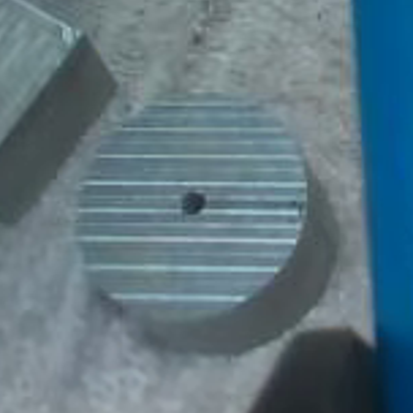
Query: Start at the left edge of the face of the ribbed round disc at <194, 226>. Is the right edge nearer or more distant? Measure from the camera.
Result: nearer
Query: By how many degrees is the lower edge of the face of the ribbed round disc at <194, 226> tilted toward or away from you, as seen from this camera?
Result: toward by 18 deg
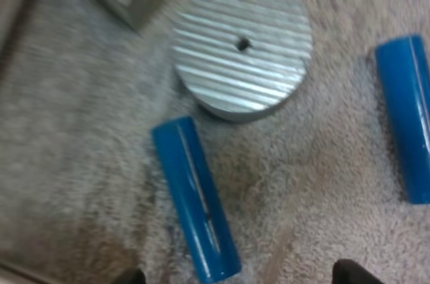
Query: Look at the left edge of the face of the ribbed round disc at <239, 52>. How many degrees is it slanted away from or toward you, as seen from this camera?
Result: away by 1 deg
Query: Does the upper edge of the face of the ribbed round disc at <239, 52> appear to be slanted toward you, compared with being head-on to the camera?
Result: no
